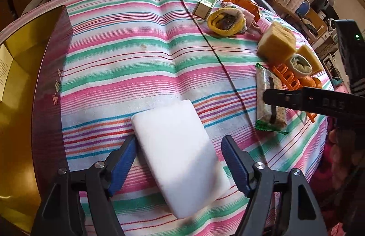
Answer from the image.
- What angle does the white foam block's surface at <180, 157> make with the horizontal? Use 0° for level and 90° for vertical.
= 3 degrees
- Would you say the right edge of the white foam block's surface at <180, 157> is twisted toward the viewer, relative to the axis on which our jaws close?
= no
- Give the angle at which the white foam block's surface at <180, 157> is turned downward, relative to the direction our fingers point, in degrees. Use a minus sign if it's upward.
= -43
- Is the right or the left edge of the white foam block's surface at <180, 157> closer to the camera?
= left
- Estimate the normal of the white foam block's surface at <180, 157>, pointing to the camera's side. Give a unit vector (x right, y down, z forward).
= [0.27, -0.32, -0.91]
